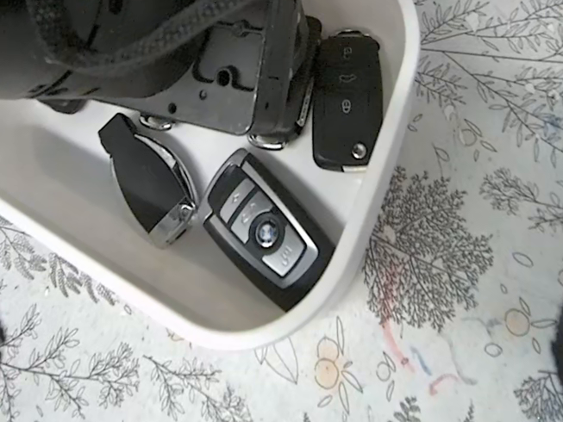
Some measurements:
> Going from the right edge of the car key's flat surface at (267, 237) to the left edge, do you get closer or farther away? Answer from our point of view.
Farther away
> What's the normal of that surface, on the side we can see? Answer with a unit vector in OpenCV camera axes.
[-0.35, -0.23, -0.91]
